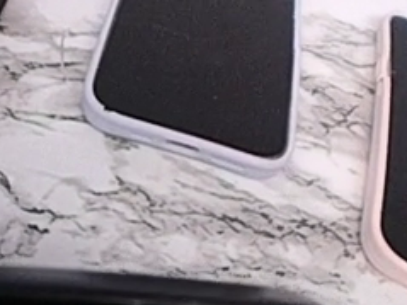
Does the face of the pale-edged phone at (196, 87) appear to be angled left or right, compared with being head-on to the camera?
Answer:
Right
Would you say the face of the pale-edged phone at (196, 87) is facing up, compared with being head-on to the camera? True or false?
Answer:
True
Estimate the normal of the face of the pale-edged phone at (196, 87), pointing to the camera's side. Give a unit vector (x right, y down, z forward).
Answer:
x=0.25, y=-0.59, z=-0.77
